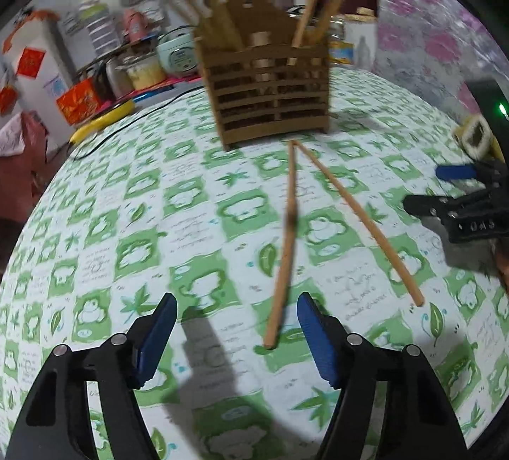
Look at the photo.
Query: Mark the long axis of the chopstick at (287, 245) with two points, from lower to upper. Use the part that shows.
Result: (272, 349) and (294, 140)
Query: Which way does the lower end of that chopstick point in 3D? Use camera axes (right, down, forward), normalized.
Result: x=-0.17, y=0.77, z=-0.61
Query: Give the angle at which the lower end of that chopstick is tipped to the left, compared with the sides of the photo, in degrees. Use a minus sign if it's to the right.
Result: 6
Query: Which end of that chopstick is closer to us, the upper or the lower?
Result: lower
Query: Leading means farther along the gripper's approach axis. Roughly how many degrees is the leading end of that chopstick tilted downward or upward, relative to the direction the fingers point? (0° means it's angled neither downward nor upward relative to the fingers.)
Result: up by 40 degrees
